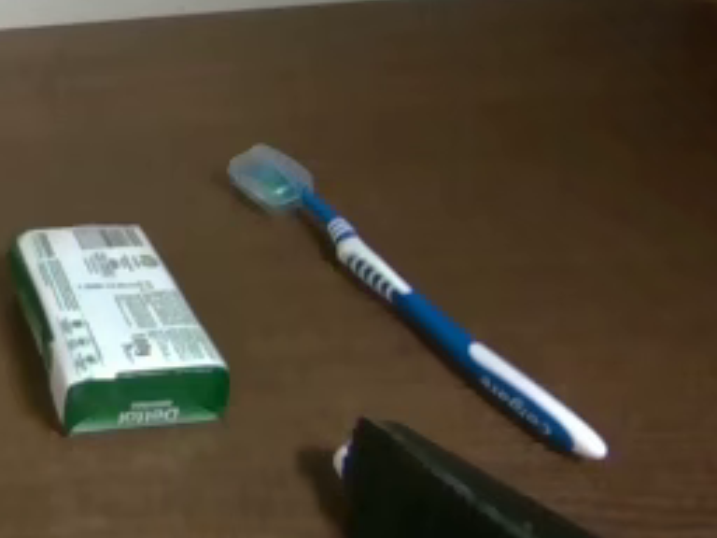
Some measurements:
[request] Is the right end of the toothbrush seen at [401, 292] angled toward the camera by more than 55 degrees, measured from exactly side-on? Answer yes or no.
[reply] No
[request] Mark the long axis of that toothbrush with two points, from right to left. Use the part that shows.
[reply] [593, 466] and [245, 149]
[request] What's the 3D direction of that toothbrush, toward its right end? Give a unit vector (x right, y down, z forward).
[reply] [0.55, 0.57, -0.61]
